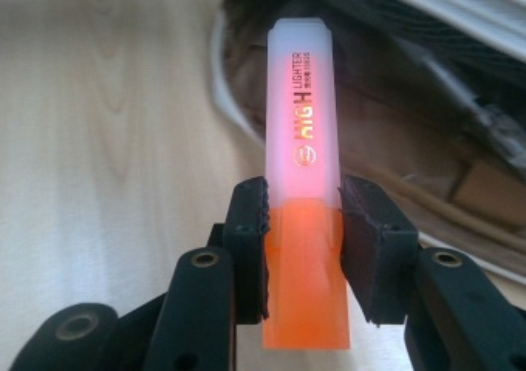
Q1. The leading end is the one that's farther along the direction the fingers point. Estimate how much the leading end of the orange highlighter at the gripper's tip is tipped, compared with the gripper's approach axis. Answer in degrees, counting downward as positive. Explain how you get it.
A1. Ends: upper (x=302, y=18); lower (x=309, y=349)
Axis, lower to upper (right, down, forward): [0.03, -0.91, 0.41]
Fingers: [0.03, -0.31, 0.95]
Result: -48

